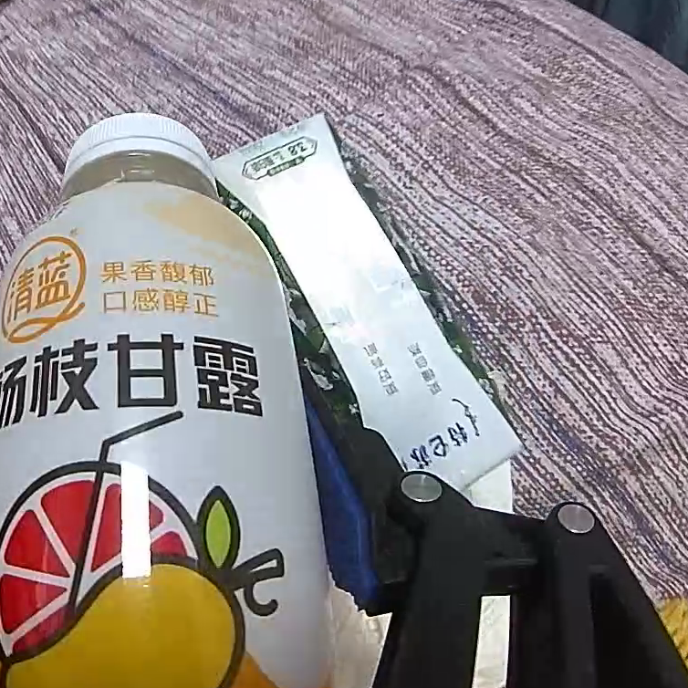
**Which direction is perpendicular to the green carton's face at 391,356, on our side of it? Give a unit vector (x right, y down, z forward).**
[0.03, -0.18, -0.98]

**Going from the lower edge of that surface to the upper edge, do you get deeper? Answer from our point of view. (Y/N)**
Y

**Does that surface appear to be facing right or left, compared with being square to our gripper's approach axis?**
left

